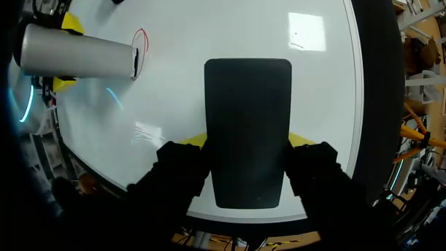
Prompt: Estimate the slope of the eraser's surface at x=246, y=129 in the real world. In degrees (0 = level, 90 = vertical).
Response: 5°

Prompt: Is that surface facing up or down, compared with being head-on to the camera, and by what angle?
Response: down by 20°

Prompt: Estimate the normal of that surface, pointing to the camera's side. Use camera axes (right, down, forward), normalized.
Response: (-0.13, 0.32, -0.94)

